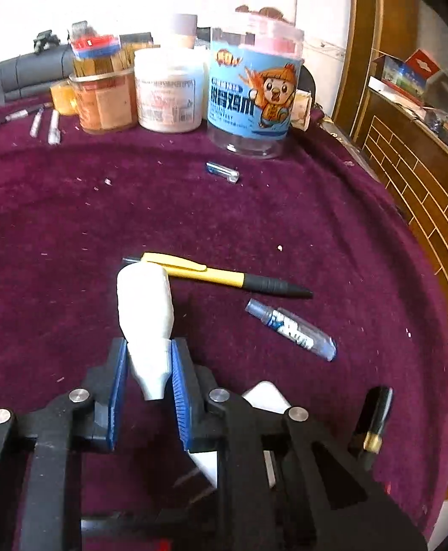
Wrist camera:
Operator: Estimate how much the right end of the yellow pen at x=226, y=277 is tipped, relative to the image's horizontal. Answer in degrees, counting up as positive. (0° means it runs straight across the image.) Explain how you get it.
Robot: Ends: right x=312, y=296; left x=139, y=259
Result: -12
